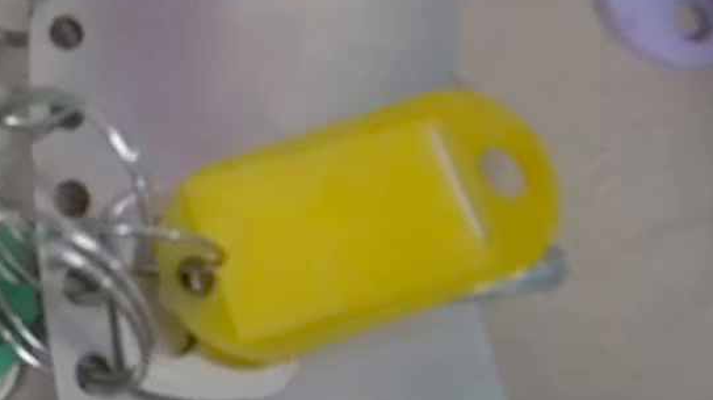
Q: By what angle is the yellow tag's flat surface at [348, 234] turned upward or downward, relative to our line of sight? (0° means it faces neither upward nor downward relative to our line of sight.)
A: Up by 18 degrees.
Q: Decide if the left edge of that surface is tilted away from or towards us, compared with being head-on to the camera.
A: Towards.
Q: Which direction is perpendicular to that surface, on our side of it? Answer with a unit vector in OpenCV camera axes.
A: x=0.42, y=-0.31, z=-0.85
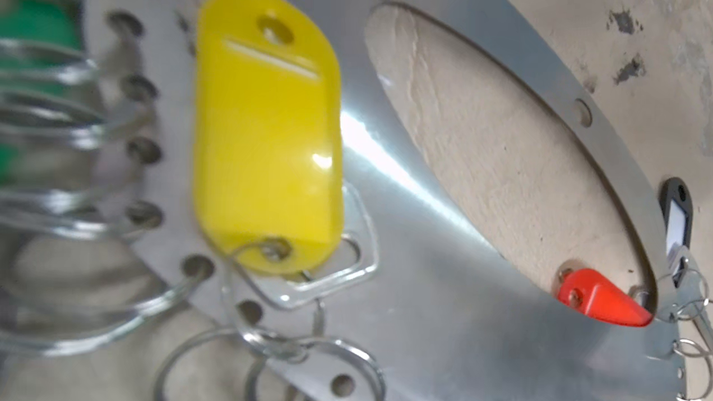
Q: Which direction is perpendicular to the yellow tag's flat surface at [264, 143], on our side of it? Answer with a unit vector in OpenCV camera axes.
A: x=0.19, y=-0.38, z=-0.91
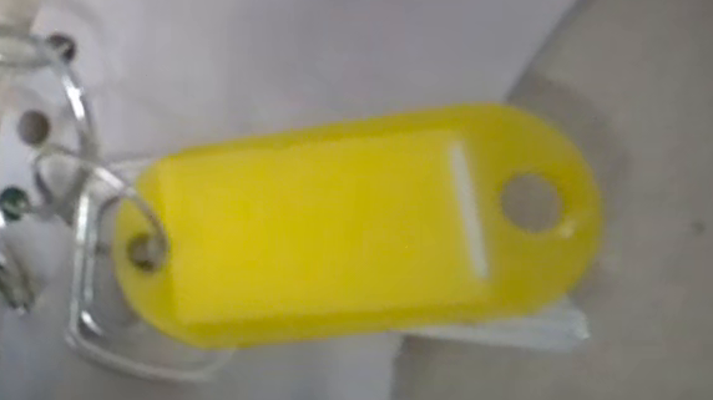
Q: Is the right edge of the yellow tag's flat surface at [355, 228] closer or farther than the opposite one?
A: Farther.
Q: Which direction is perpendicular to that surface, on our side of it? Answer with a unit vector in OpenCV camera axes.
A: x=0.28, y=-0.13, z=-0.95
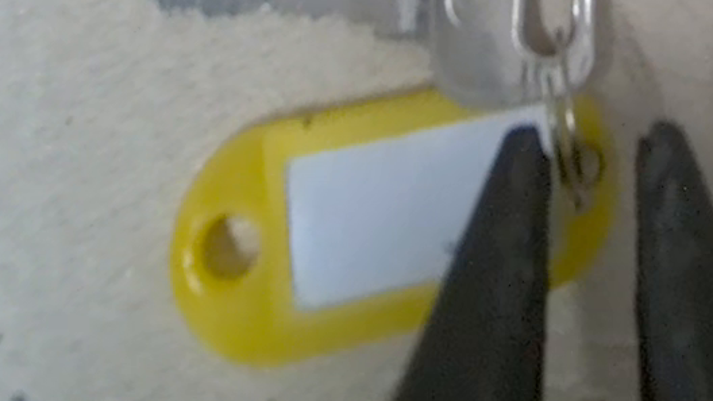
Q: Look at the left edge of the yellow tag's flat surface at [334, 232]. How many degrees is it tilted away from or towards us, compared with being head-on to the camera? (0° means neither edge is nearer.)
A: 0 degrees.
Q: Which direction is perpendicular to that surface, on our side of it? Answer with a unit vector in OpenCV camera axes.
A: x=0.01, y=0.28, z=-0.96
